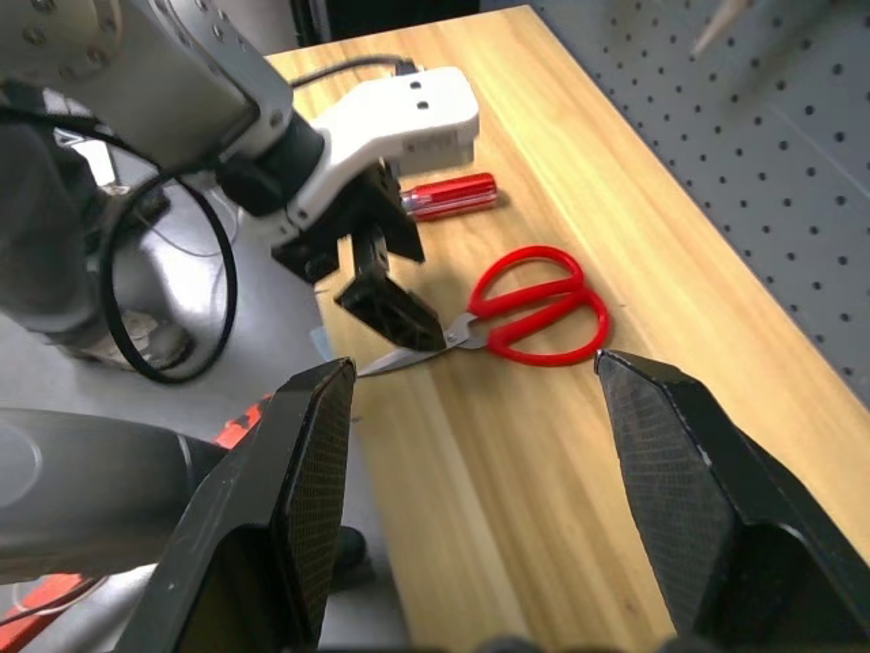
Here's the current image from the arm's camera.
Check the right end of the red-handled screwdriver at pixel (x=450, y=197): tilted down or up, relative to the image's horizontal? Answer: up
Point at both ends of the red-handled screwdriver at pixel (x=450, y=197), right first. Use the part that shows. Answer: (x=497, y=187) and (x=404, y=208)
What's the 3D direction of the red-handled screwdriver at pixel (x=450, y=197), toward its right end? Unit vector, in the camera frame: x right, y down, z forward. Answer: x=0.97, y=-0.23, z=0.04
